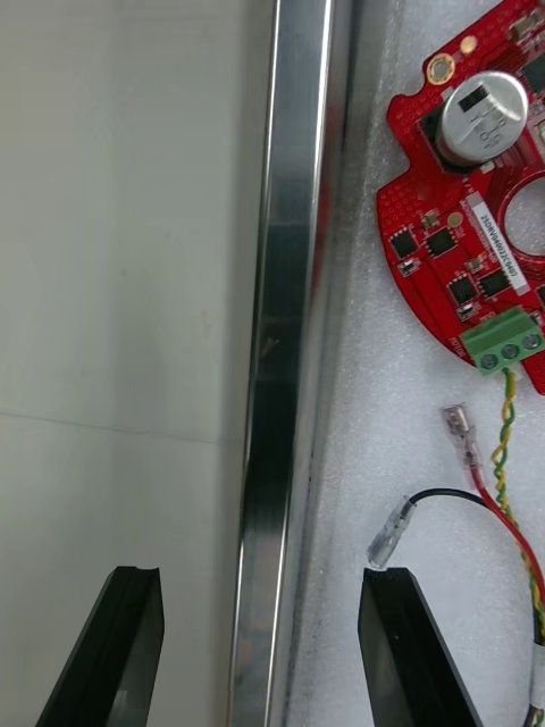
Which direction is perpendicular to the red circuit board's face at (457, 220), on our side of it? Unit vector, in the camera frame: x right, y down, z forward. [-0.19, 0.29, -0.94]
